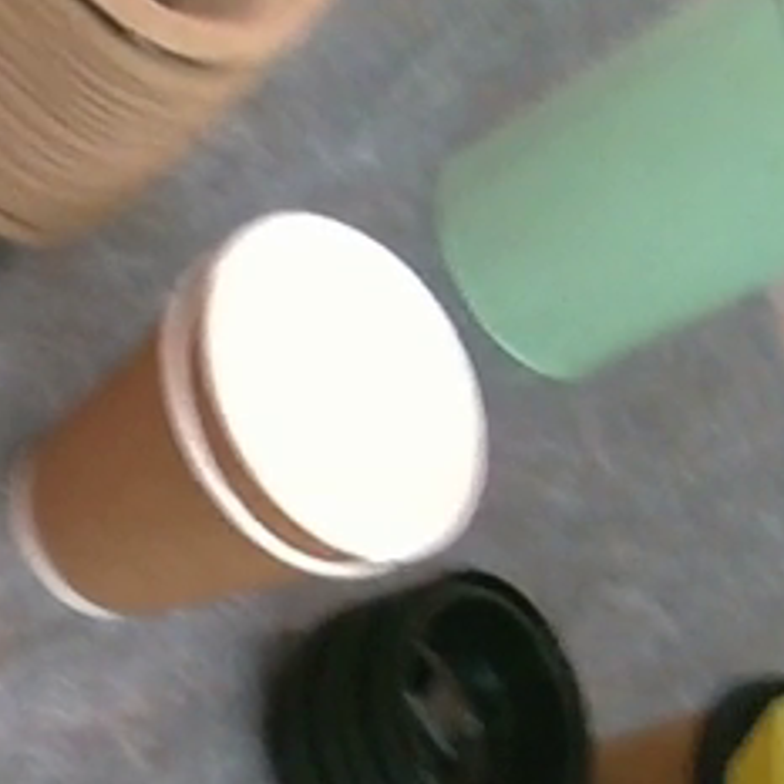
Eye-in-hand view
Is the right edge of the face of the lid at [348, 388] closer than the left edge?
No
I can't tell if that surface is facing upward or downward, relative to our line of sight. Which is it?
Up
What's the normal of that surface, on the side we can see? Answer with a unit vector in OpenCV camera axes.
x=0.73, y=-0.36, z=-0.58
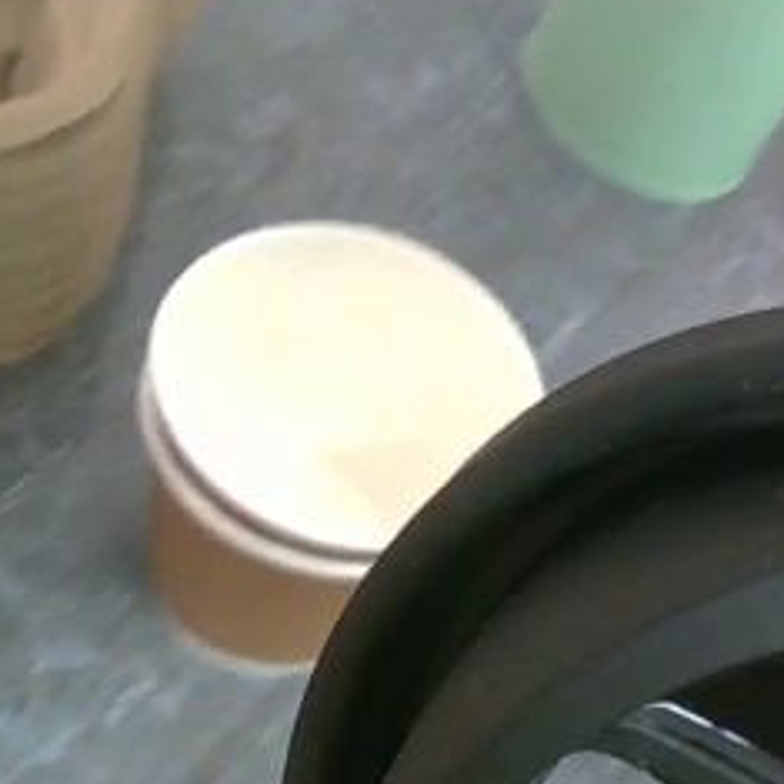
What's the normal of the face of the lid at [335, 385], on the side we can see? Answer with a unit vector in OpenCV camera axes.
x=0.27, y=-0.53, z=-0.80
